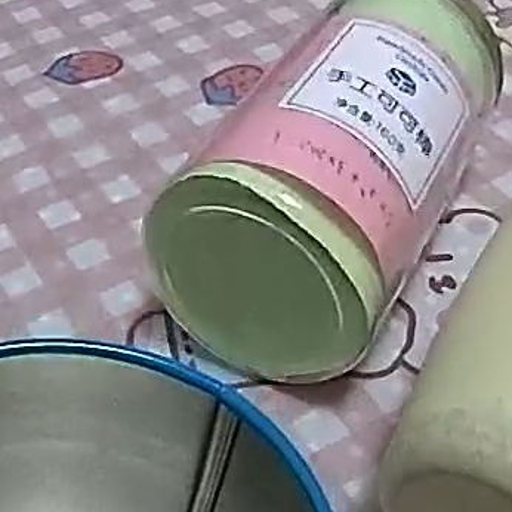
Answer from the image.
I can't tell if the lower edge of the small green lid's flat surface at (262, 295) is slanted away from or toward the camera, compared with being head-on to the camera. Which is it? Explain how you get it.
Normal (right, down, forward): (-0.44, 0.60, -0.67)
Result: Away.

